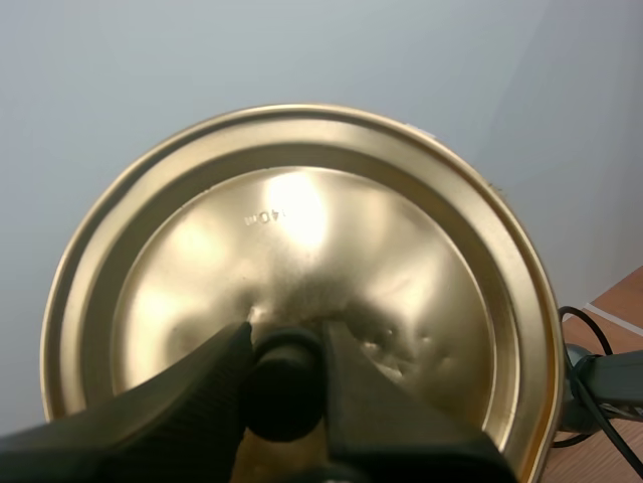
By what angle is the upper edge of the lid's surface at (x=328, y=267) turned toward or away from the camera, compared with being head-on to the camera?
4° toward the camera
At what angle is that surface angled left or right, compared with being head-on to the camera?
2° left
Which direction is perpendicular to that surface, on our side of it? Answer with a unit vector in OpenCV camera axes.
(-0.05, 0.00, -1.00)
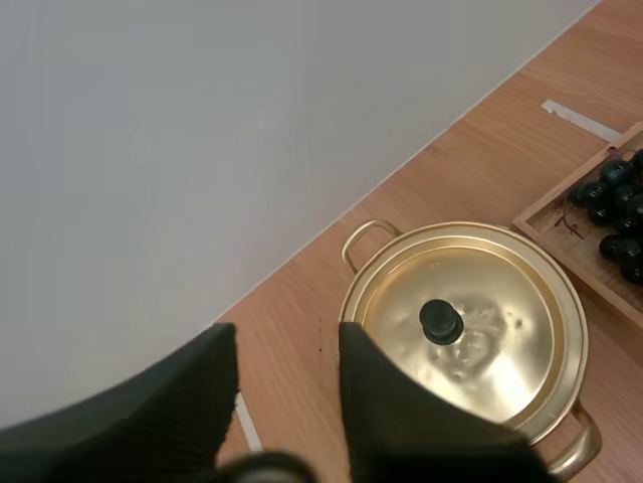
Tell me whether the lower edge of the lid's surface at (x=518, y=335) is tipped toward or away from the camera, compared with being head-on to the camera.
toward the camera
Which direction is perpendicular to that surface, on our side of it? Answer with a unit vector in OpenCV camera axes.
(-0.47, -0.48, -0.74)
